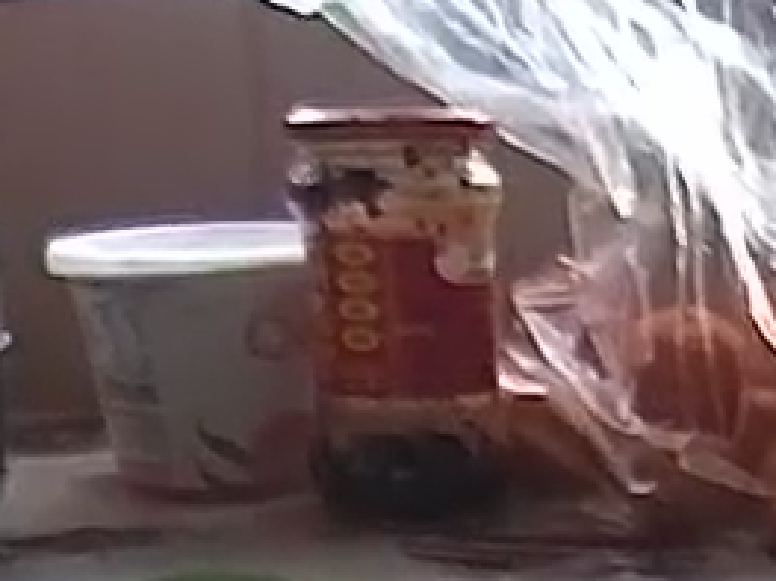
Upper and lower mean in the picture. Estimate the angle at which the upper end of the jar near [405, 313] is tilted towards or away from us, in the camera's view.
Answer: towards by 8 degrees
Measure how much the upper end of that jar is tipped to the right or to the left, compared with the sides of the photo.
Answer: left by 3 degrees
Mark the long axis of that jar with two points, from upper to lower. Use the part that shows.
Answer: [391, 107] and [415, 520]
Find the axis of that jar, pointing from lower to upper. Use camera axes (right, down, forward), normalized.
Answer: (-0.03, -0.99, -0.12)
